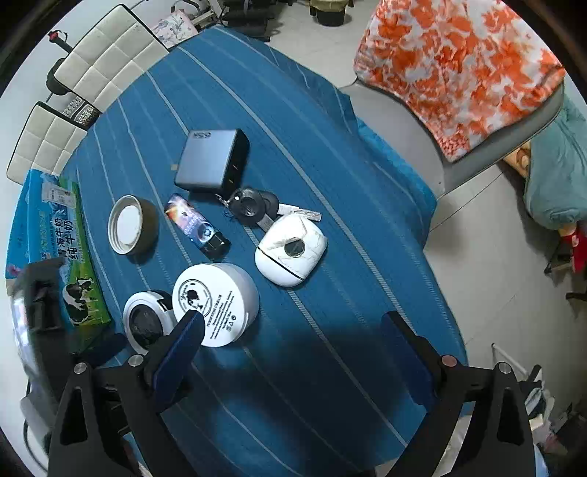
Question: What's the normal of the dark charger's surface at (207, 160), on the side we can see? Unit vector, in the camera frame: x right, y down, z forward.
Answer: [-0.11, -0.07, -0.99]

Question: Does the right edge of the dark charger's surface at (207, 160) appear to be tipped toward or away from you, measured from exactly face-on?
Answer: Toward me

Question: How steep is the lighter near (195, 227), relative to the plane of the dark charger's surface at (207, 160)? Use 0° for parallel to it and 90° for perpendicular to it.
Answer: 2°

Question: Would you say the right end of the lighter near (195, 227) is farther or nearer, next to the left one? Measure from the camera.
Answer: Nearer

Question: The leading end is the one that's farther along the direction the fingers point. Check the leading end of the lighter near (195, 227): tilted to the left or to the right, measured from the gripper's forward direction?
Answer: To the left

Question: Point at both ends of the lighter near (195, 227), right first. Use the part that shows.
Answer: (223, 254) and (168, 199)

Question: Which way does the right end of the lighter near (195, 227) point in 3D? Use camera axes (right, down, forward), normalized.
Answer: [0.76, 0.63, -0.15]

